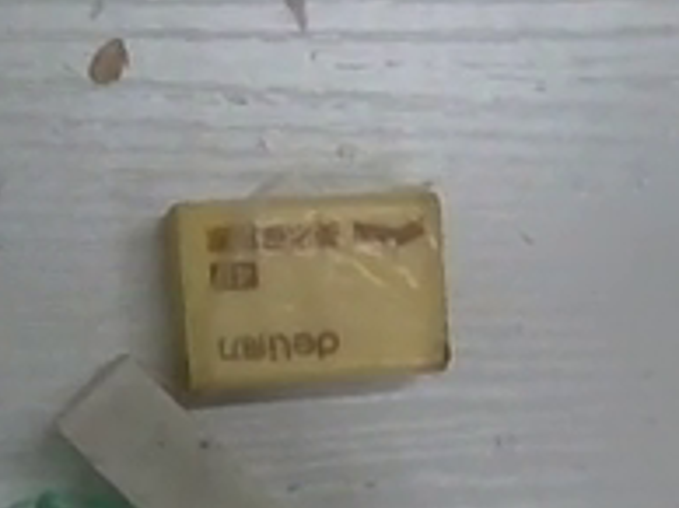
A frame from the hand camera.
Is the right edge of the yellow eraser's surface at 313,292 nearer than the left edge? no
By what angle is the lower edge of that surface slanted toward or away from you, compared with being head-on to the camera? toward by 3 deg
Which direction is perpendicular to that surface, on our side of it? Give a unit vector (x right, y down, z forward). [0.23, -0.07, -0.97]
